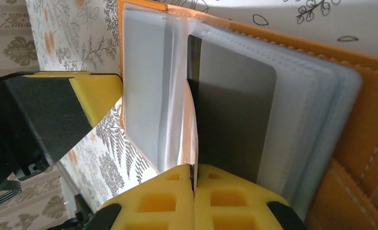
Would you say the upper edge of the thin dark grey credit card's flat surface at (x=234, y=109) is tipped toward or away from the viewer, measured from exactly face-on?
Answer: Toward the viewer
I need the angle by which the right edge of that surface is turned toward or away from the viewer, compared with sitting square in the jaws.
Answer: Toward the viewer by 52 degrees
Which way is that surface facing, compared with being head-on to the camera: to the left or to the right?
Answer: To the left
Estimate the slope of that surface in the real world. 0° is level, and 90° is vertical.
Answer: 3 degrees
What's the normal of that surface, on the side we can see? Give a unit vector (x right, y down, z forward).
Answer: x=-0.79, y=0.23, z=-0.57
